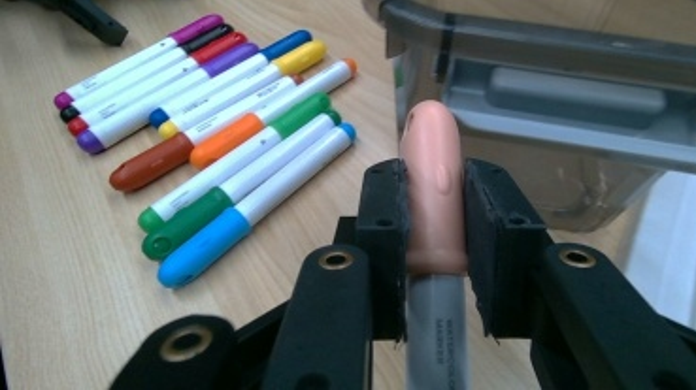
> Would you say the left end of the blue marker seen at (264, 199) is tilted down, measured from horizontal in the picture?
yes
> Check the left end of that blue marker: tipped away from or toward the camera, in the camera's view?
toward
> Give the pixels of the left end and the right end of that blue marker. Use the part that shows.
(161, 282) and (353, 128)
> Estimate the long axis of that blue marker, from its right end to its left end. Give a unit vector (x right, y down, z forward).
(-0.66, 0.61, -0.44)
